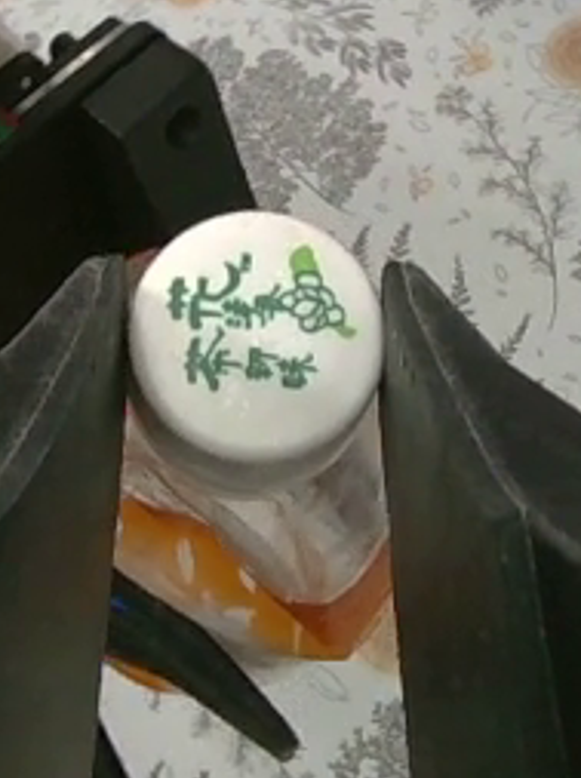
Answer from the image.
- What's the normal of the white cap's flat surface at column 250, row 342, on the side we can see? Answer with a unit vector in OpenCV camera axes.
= (-0.03, -0.28, -0.96)
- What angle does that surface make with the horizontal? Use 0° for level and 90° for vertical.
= 25°
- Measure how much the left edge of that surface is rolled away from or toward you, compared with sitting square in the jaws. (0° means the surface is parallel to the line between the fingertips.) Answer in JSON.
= {"direction": "away", "degrees": 2}
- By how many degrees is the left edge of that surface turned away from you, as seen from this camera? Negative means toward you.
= 4
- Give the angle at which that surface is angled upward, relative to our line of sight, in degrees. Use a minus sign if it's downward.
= 18
